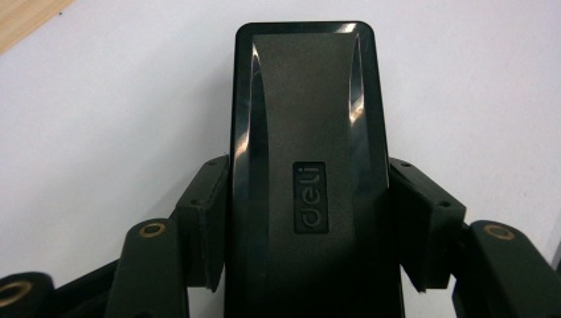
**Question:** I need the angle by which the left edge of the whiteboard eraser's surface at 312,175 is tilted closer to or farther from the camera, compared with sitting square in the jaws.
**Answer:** 1° closer

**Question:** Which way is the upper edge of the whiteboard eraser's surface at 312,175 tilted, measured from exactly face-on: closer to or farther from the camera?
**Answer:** farther

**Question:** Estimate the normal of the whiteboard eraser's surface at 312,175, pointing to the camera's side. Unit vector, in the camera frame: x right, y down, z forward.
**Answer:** x=0.01, y=-0.28, z=-0.96

